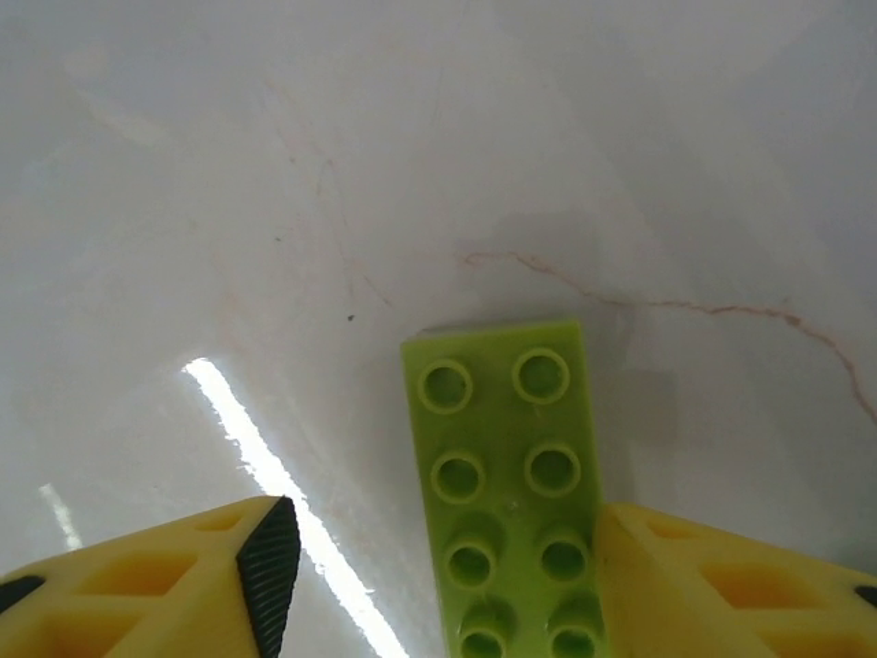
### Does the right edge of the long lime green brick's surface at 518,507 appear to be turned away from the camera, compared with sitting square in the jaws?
No

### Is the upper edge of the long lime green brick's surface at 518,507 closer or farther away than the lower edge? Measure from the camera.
Closer

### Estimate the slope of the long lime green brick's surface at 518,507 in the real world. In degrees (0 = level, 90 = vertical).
0°

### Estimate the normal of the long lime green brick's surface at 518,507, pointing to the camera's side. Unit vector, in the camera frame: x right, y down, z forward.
x=-0.14, y=0.11, z=-0.98

